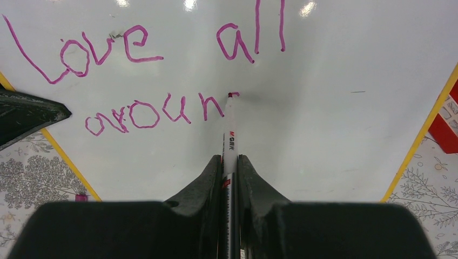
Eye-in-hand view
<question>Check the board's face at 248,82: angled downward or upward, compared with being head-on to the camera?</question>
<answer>downward</answer>
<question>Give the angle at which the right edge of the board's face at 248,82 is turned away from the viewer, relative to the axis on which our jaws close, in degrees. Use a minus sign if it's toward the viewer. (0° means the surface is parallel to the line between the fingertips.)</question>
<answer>-1</answer>
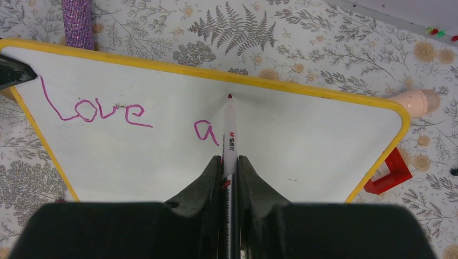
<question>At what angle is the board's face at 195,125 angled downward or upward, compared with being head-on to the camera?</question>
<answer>downward by 39°</answer>
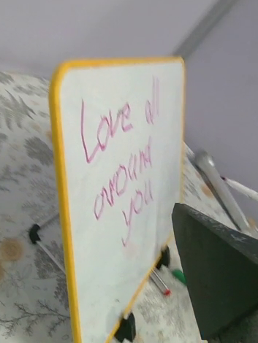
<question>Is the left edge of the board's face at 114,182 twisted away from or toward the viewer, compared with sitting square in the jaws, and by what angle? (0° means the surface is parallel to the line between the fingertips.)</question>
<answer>toward the viewer by 59°</answer>
